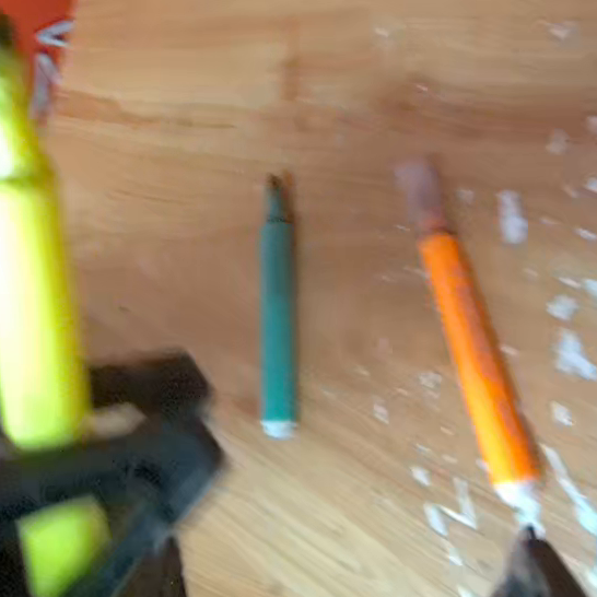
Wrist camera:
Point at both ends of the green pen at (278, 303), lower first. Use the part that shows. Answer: (280, 438) and (276, 175)
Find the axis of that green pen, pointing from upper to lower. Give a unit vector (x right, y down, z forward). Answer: x=0.03, y=0.98, z=-0.18
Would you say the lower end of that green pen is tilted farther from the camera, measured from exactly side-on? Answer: no
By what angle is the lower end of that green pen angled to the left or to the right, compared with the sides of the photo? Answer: right by 1 degree
